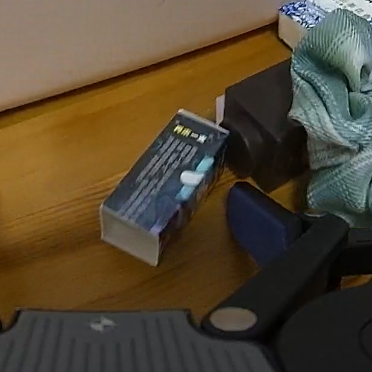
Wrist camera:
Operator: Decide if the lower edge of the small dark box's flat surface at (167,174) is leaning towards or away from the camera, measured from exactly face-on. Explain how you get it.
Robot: Normal (right, down, forward): x=0.01, y=-0.57, z=-0.82
Result: Towards the camera
